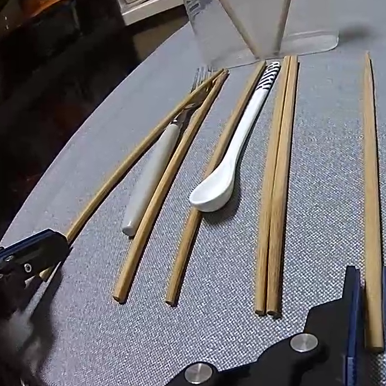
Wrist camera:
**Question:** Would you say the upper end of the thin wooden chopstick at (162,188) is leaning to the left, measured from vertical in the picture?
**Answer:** no

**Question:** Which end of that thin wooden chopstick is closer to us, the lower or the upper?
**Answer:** lower

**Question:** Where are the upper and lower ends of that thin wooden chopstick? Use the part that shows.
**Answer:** (220,81) and (119,302)

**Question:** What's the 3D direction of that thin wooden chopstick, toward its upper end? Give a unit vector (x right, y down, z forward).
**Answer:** x=0.29, y=-0.71, z=0.64

